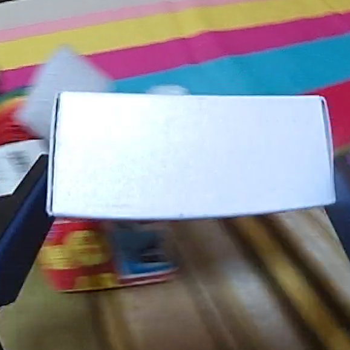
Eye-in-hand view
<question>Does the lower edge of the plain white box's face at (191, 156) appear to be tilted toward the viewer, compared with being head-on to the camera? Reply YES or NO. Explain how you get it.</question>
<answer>Normal (right, down, forward): (0.11, -0.09, -0.99)
Result: YES</answer>
